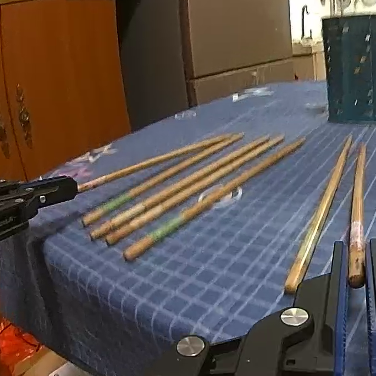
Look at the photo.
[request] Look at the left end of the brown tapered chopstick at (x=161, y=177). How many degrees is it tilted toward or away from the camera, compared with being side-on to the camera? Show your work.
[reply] Ends: left (x=82, y=223); right (x=243, y=134)
Axis, right to left (right, down, forward): [-0.68, 0.41, -0.61]
Result: 38 deg toward the camera.
